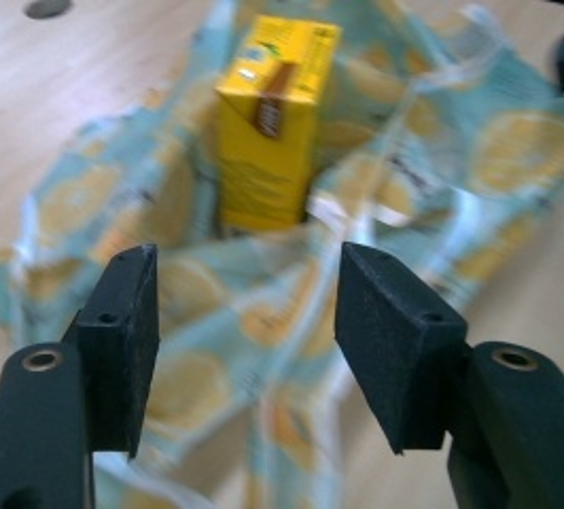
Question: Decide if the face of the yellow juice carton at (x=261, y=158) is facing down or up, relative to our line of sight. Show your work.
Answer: Normal (right, down, forward): (-0.20, 0.77, -0.61)
Result: Down

